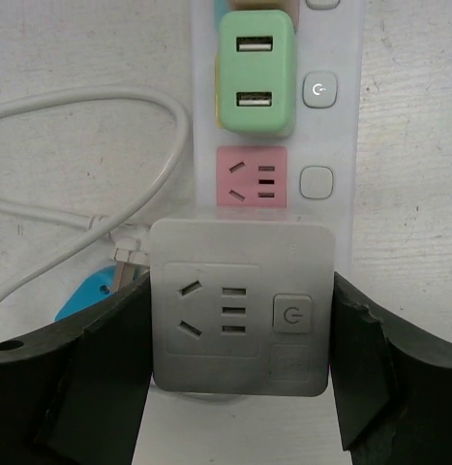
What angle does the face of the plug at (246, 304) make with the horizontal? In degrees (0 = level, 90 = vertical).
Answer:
4°
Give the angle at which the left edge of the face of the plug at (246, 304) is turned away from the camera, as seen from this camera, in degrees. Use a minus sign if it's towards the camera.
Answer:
4
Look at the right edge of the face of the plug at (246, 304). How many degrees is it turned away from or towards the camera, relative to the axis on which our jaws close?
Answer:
towards the camera by 2°
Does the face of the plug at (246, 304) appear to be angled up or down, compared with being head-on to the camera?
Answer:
down
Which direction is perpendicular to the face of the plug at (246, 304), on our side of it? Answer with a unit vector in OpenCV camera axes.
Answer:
x=-0.12, y=0.13, z=-0.98
